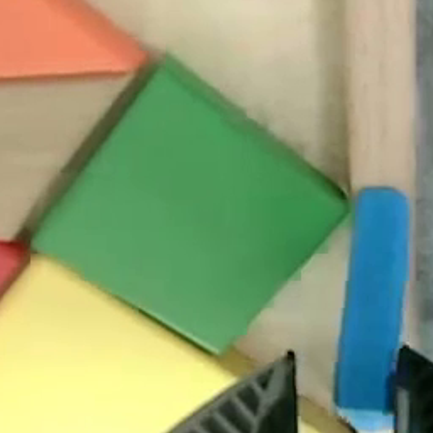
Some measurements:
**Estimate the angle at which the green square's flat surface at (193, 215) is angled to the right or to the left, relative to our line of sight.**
0 degrees

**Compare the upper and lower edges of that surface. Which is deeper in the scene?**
the lower edge

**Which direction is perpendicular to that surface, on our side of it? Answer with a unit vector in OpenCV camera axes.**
x=0.02, y=0.46, z=-0.89

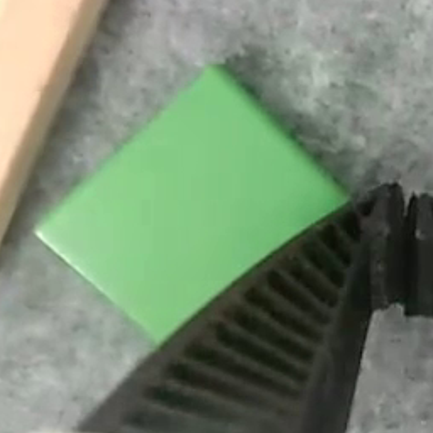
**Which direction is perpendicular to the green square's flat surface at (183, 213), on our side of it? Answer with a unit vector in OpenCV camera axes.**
x=-0.18, y=0.19, z=-0.97

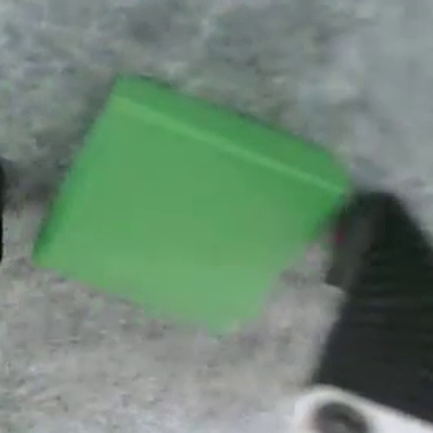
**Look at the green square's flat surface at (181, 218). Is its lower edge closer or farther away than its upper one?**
farther away

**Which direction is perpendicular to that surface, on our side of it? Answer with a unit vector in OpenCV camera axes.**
x=0.05, y=0.69, z=-0.72

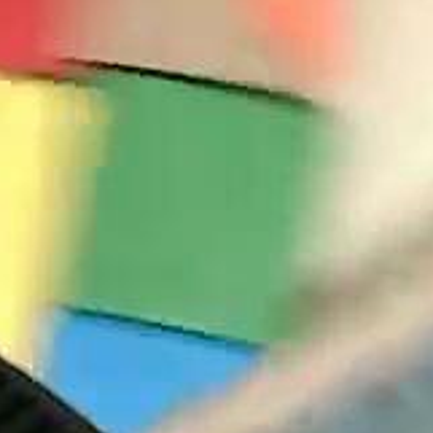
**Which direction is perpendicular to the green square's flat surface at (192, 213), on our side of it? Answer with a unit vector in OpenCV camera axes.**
x=0.24, y=0.34, z=-0.91

